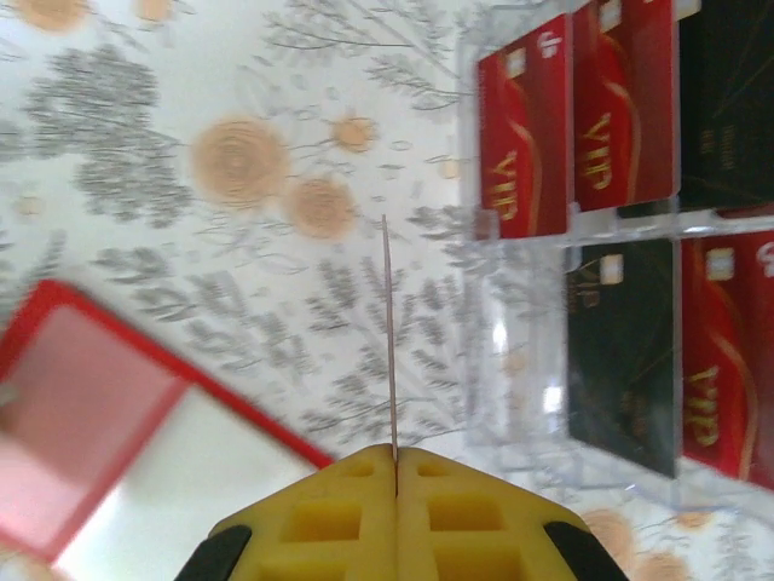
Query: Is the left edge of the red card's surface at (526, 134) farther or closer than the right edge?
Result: Farther.
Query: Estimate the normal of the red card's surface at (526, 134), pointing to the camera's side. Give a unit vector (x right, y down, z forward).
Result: [-0.90, 0.01, -0.44]
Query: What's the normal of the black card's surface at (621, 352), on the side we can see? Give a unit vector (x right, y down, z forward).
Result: [-0.95, 0.02, -0.33]
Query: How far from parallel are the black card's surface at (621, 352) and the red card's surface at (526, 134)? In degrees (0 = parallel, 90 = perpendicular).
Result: 7 degrees.
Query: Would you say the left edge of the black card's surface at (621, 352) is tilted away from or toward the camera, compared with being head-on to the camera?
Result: Away.
